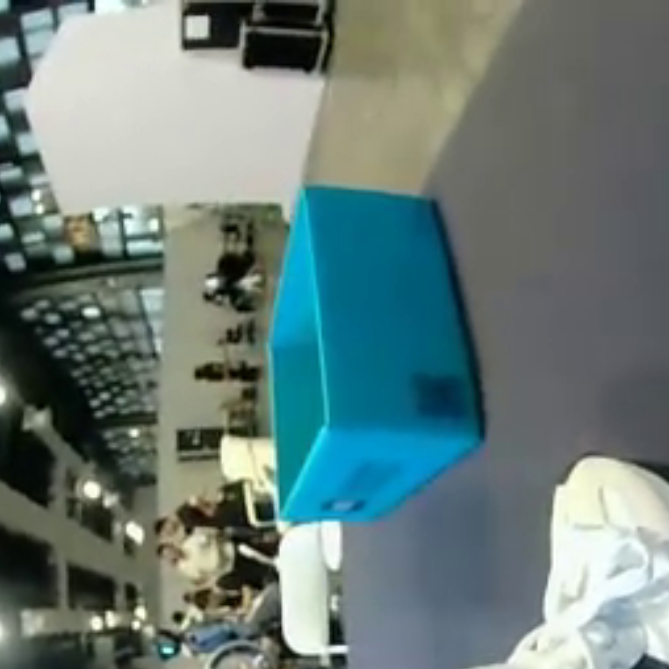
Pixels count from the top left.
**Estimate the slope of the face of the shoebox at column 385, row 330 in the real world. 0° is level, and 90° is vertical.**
90 deg.

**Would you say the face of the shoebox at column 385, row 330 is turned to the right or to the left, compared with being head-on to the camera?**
Right.

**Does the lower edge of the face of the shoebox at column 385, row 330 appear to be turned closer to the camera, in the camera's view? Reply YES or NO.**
YES

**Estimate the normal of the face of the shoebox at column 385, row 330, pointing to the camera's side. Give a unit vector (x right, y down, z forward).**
(0.21, -0.52, -0.83)

